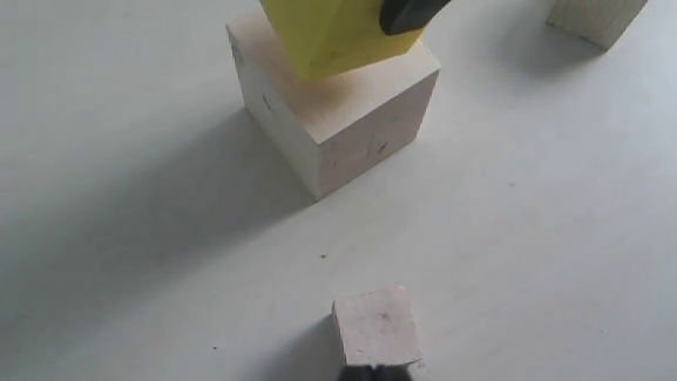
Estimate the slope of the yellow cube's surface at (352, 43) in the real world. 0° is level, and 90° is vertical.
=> 85 degrees.
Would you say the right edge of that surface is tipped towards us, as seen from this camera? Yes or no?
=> No.
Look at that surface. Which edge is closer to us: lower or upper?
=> The upper edge.
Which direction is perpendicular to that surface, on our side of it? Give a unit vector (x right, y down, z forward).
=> (0.45, 0.86, -0.24)
